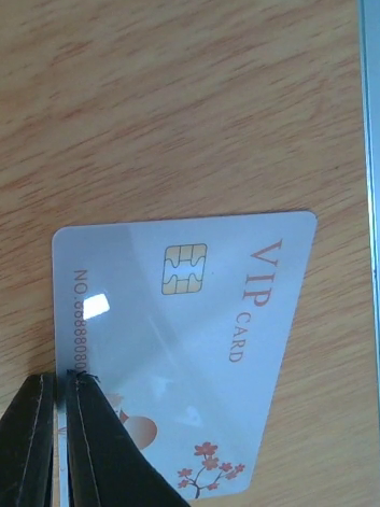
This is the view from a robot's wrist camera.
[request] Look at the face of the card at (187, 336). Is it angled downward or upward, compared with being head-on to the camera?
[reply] down
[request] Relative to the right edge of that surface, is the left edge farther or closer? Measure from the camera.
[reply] closer
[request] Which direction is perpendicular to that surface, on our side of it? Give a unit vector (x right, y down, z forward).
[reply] x=0.39, y=0.43, z=-0.81
